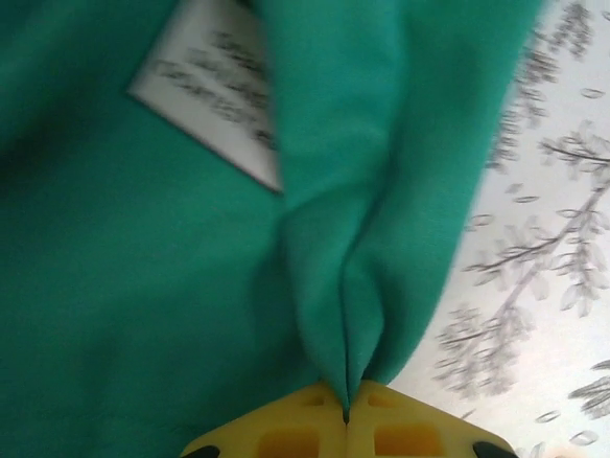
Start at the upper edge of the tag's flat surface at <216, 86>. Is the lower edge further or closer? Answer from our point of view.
Closer.
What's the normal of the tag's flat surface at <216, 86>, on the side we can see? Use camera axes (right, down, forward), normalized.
x=0.07, y=-0.09, z=-0.99
